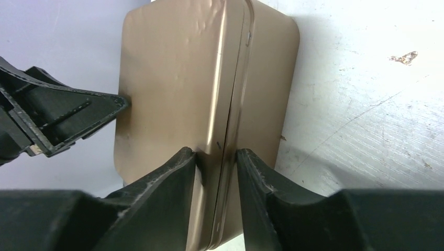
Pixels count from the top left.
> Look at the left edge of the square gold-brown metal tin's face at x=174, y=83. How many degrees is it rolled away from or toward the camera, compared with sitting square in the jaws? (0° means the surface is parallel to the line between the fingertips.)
away from the camera by 50 degrees
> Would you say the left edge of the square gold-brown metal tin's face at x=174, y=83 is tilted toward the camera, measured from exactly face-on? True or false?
false
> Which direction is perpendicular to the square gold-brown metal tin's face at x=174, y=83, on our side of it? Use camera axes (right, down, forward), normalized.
[-0.76, 0.02, -0.65]
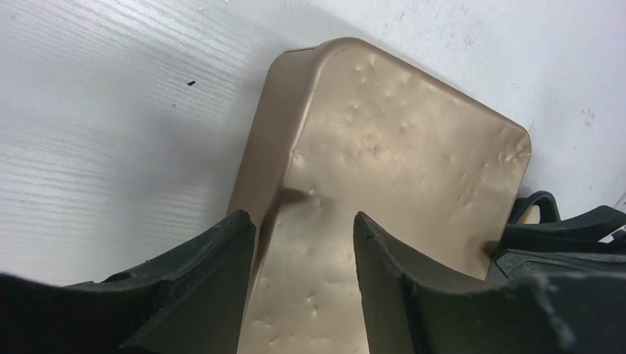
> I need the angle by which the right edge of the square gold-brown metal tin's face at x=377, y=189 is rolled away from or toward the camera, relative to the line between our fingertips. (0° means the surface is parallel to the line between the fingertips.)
away from the camera by 26 degrees
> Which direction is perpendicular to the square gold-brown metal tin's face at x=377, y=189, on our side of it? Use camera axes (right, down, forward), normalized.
[0.43, 0.24, -0.87]
